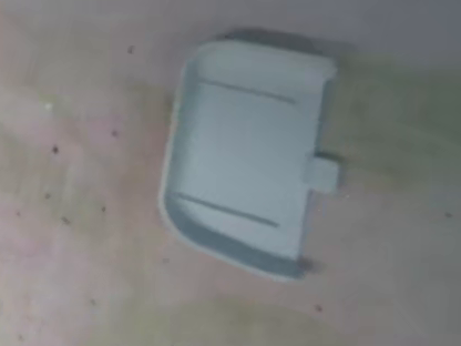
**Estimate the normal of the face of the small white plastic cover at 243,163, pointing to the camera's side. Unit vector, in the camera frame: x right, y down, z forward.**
[0.13, -0.09, -0.99]

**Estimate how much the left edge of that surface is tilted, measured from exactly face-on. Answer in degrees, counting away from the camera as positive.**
-8

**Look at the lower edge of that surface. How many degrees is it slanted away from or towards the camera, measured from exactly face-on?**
6 degrees towards

